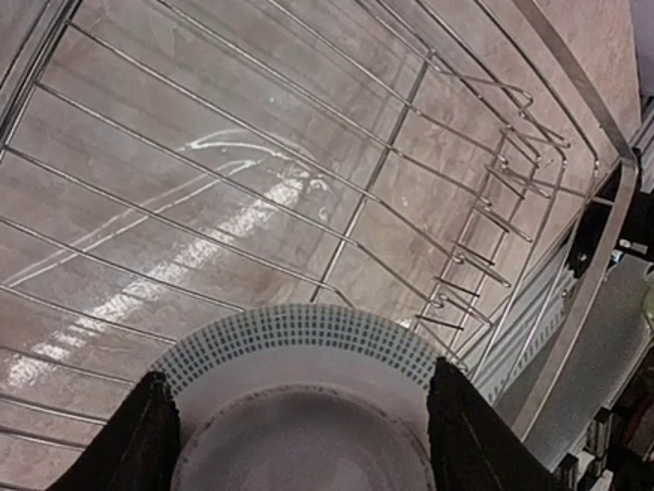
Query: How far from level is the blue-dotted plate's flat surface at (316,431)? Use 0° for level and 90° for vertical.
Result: 53 deg.
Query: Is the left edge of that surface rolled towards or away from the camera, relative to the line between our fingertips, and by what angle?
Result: 4 deg towards the camera.
